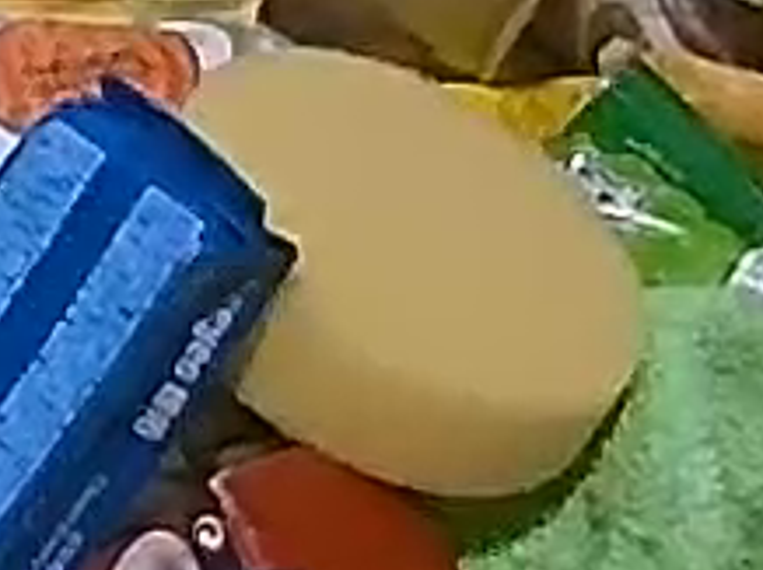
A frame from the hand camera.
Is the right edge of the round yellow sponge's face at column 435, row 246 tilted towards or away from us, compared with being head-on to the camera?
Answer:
away from us
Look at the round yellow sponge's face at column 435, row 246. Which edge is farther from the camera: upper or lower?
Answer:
the upper edge
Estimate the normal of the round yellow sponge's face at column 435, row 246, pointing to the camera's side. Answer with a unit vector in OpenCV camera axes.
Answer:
(0.46, -0.69, -0.56)
